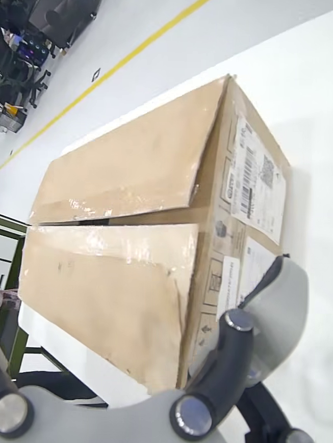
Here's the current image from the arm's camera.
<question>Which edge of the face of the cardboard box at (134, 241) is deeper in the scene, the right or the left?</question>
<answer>left</answer>
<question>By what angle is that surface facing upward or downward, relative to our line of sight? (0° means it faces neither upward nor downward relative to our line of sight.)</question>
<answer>up by 15°</answer>
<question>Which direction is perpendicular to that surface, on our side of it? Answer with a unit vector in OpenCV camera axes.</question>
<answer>[-0.57, -0.25, -0.78]</answer>
